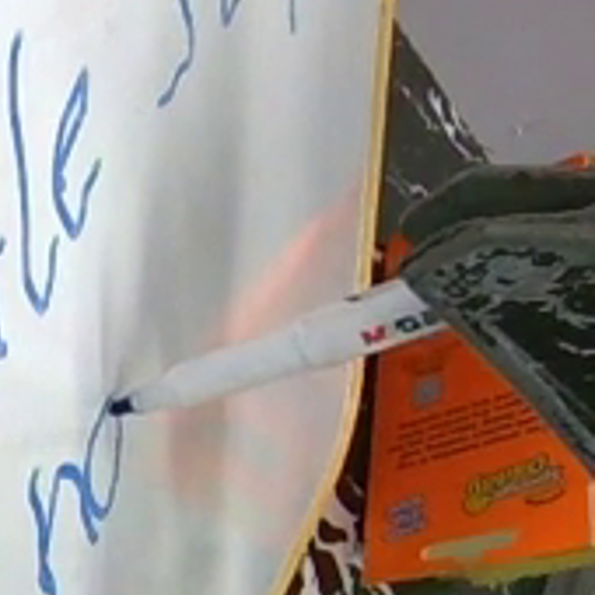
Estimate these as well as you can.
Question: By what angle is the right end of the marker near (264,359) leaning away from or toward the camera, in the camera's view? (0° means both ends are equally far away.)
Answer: 25° toward

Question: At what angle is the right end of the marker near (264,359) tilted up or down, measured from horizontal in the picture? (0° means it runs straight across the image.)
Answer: 19° up

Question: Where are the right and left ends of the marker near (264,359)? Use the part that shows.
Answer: (434,301) and (111,411)

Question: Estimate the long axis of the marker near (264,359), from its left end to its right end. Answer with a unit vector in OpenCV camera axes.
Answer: [0.86, -0.32, -0.40]

